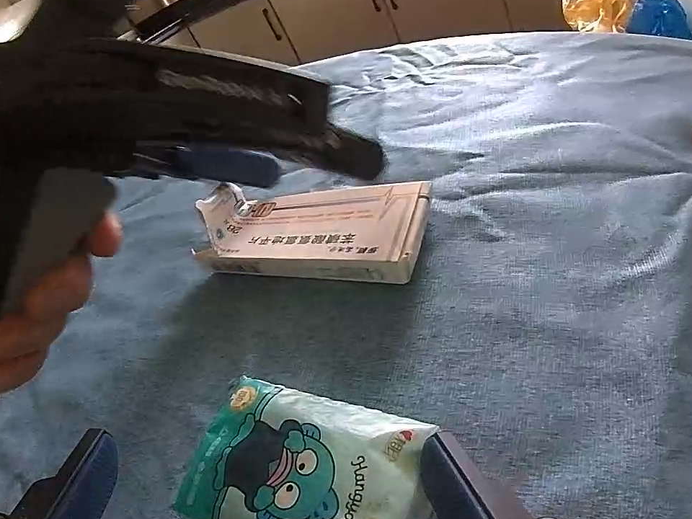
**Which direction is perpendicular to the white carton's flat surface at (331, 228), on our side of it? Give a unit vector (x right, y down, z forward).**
[-0.31, -0.69, -0.65]

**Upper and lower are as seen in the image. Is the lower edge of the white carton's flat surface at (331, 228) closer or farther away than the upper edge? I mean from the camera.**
Closer.

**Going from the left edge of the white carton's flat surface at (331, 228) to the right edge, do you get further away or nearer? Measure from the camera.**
Nearer.

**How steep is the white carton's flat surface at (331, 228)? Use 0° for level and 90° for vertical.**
1 degree.

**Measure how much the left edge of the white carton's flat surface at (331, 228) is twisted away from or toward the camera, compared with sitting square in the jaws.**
26 degrees away from the camera.

